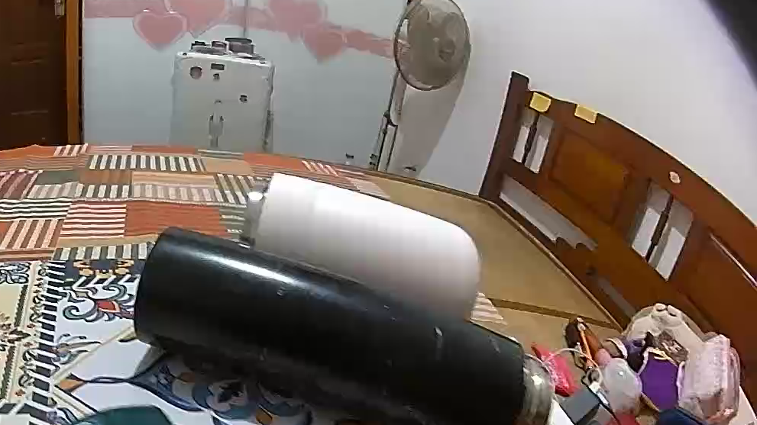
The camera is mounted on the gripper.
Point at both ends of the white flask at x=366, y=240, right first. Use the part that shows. x=480, y=288 and x=247, y=202
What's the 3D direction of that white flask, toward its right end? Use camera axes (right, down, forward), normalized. x=0.95, y=0.31, z=0.11
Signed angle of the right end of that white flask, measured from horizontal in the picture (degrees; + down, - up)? 20
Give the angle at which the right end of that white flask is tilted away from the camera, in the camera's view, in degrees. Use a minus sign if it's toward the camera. 6
